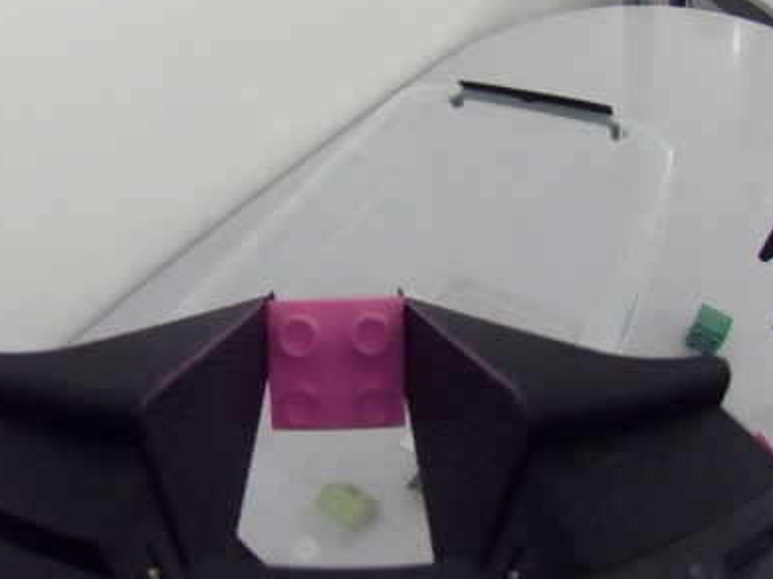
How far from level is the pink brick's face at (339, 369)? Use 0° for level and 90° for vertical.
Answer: 43°
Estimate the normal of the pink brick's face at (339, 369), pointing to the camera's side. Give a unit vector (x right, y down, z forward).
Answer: (0.09, 0.07, -0.99)
